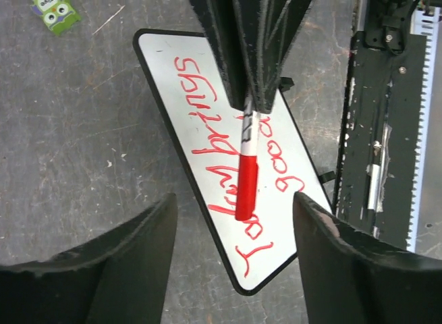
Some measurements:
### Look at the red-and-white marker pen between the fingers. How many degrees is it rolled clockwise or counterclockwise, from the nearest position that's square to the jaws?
4° clockwise

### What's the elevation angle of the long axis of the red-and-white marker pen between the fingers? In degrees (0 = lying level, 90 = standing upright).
17°

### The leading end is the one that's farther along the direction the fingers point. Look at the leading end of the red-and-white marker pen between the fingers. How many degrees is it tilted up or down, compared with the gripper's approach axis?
54° up

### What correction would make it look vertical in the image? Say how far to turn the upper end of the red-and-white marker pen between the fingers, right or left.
turn it 4° left

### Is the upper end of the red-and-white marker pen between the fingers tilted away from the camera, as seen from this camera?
no

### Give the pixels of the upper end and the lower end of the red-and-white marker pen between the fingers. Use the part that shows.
(252,94) and (244,221)

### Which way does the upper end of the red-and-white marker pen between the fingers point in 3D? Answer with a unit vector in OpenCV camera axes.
x=0.04, y=-0.97, z=-0.24

